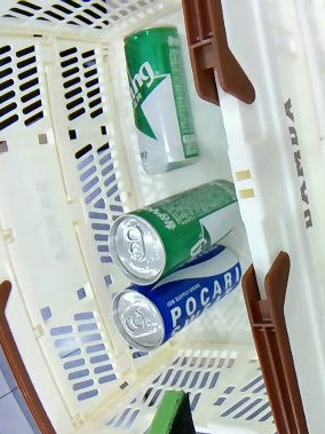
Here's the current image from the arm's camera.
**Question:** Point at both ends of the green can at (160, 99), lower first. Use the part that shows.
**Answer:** (173, 169) and (150, 28)

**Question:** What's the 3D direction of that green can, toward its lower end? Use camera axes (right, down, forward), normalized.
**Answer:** x=0.24, y=0.96, z=0.14

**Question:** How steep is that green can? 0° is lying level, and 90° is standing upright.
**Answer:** 1°

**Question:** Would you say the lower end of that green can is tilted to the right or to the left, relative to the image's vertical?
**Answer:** Right

